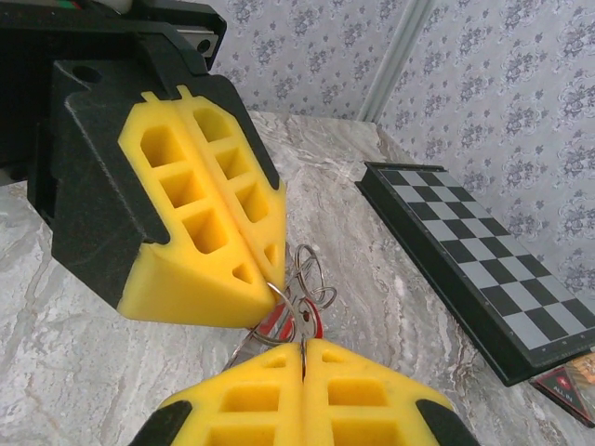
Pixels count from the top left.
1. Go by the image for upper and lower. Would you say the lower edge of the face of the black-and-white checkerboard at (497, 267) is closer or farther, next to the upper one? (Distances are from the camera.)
Closer.
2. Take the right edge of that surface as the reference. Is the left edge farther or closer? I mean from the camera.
Closer.
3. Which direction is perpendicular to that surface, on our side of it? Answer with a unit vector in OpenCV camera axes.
[0.29, -0.73, -0.62]
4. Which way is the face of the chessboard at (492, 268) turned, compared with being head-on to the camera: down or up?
Up.
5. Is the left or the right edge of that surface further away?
Right.
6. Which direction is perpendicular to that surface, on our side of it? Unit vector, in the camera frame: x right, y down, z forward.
[0.29, -0.73, -0.62]
